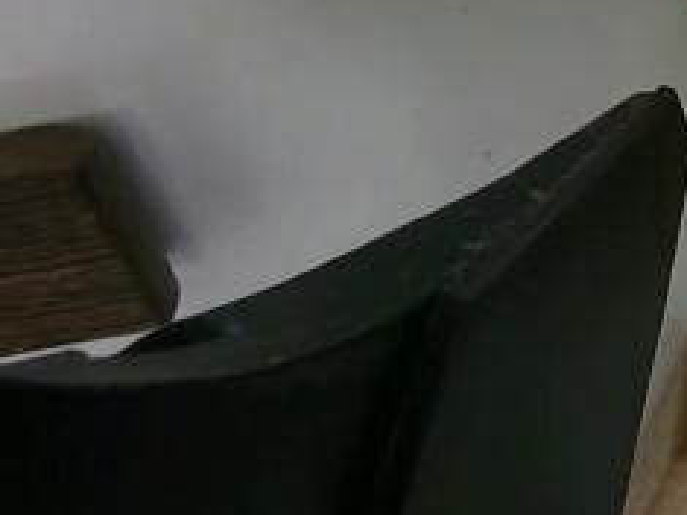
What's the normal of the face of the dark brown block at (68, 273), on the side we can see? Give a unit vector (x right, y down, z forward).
x=-0.31, y=0.59, z=-0.75
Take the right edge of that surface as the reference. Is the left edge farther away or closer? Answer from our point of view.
farther away
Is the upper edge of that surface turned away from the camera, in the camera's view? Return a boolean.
false
